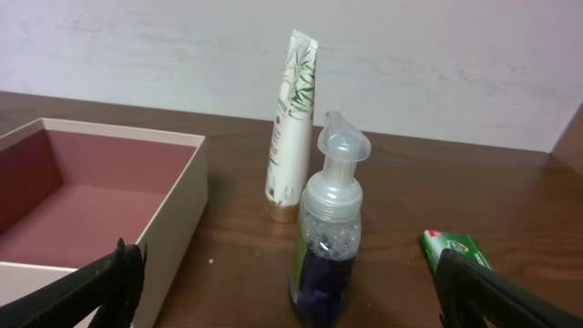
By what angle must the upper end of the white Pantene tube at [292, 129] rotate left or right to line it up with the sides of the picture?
Turn it 8 degrees left
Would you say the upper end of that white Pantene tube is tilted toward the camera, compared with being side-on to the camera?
Yes
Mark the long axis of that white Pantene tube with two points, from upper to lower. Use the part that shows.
[305, 31] and [279, 221]
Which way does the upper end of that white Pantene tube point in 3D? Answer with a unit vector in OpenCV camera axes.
(0.13, -0.87, -0.47)
